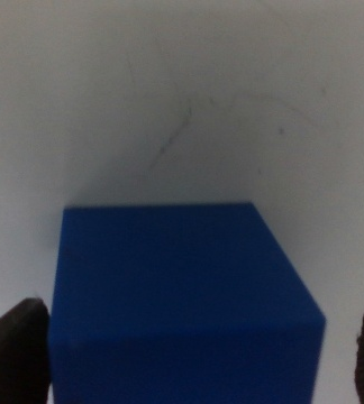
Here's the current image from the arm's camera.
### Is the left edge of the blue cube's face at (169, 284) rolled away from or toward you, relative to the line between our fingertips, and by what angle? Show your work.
Normal (right, down, forward): (0.10, -0.90, -0.42)
Line between the fingertips: (1.00, 0.01, 0.00)
Result: Toward me by 5 degrees.

